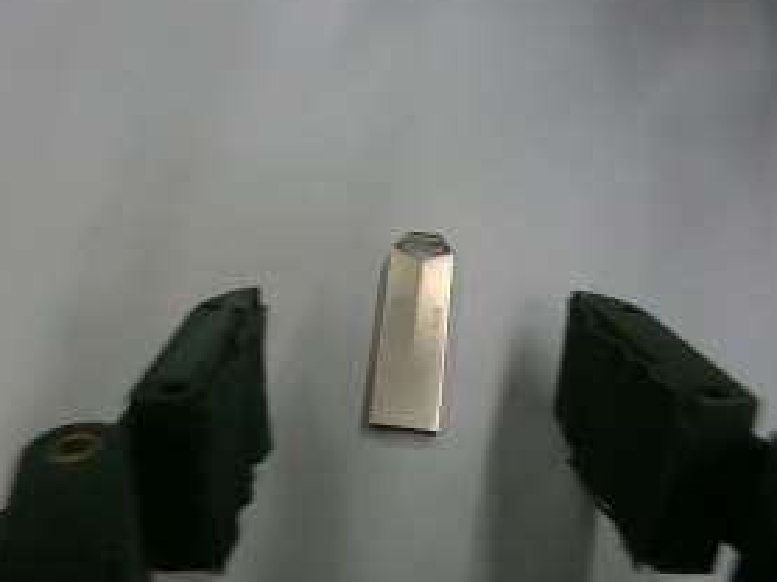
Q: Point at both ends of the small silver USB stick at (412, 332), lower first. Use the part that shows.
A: (398, 431) and (425, 234)
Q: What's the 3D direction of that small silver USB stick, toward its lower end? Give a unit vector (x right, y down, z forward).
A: (-0.14, 0.90, -0.41)
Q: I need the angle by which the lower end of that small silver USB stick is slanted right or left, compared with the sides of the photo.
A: Left by 8 degrees
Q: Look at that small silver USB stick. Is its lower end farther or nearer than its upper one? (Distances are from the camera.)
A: Nearer
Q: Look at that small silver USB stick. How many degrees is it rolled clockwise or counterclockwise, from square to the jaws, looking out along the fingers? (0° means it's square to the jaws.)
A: Clockwise by 12 degrees
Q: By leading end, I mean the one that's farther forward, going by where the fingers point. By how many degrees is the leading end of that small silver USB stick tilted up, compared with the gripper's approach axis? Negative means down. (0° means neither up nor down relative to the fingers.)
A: 51
